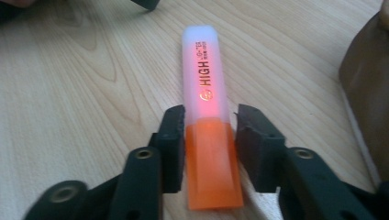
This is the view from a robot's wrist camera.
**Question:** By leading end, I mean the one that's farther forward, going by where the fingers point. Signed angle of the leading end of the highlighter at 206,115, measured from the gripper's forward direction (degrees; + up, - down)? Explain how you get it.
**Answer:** Ends: upper 196,25; lower 217,208
Axis, lower to upper (right, down, forward): (-0.07, -0.87, 0.49)
Fingers: (-0.01, -0.31, 0.95)
Result: 43

